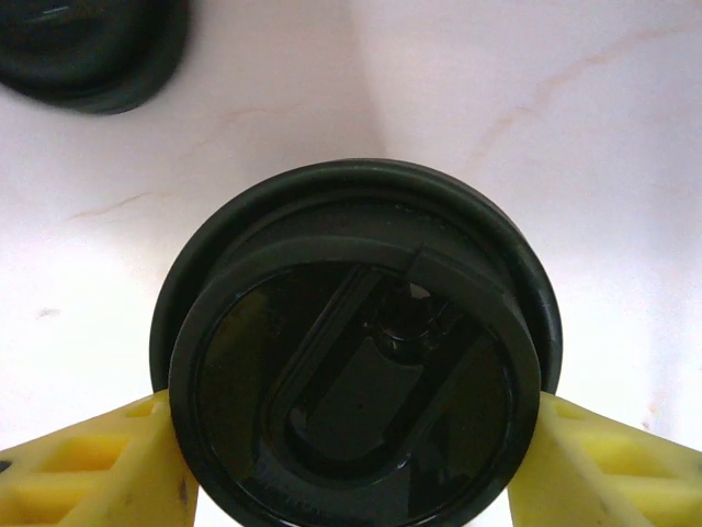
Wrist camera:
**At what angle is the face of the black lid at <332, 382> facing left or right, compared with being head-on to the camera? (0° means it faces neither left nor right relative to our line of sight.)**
4 degrees left.

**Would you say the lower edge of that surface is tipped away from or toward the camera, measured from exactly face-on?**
Away from the camera.

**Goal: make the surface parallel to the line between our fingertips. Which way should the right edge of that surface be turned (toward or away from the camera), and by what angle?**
Turn it 1 degree away from the camera.

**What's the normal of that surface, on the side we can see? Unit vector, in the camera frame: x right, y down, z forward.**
(-0.03, 0.25, -0.97)

